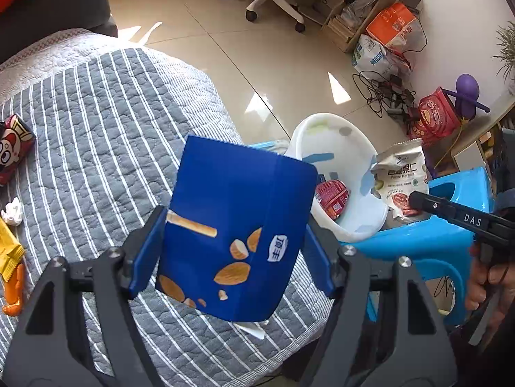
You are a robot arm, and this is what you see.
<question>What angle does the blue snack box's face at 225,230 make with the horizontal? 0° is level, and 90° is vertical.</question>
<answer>33 degrees</answer>
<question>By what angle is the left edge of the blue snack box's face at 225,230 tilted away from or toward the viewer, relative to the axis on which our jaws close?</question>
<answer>away from the viewer by 17 degrees</answer>
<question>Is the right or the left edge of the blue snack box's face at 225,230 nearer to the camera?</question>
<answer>the right edge</answer>
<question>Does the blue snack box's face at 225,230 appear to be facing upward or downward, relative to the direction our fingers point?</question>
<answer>upward</answer>
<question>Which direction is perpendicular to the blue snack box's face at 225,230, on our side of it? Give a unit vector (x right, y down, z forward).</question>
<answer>(-0.16, -0.02, -0.99)</answer>
